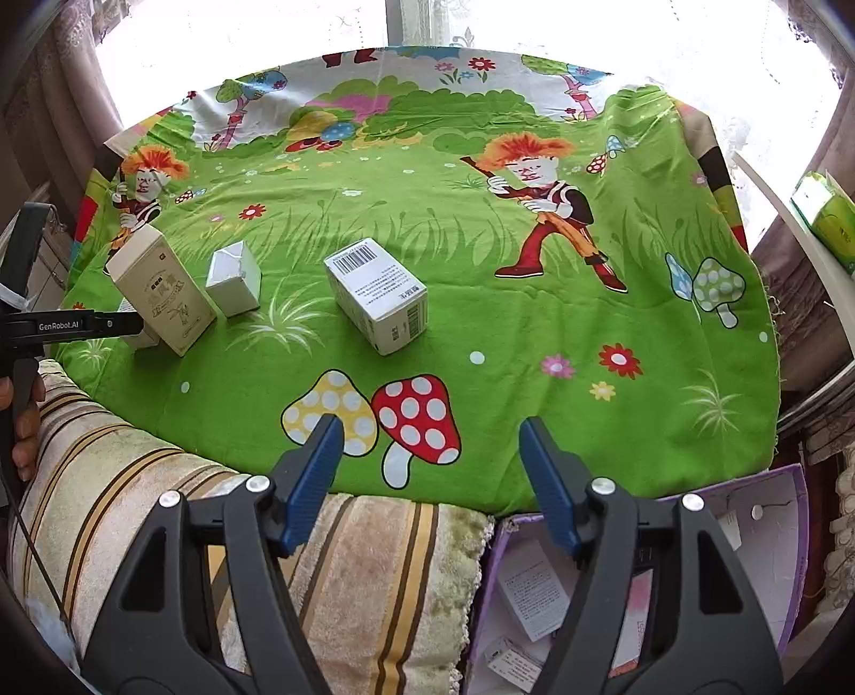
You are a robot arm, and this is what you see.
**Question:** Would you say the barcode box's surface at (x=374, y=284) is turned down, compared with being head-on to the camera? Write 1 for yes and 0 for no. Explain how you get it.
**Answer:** Normal (right, down, forward): x=0.00, y=-0.51, z=-0.86
Result: 0

